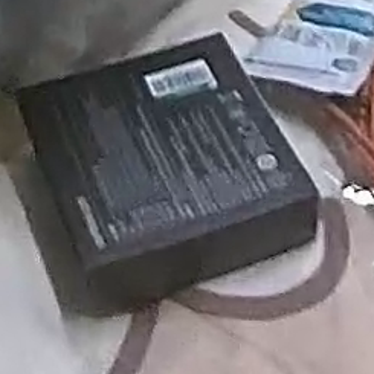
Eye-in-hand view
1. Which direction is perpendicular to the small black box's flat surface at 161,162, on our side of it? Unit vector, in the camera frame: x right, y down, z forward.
x=-0.06, y=-0.52, z=-0.85
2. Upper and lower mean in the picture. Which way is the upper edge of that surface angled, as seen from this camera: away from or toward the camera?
away
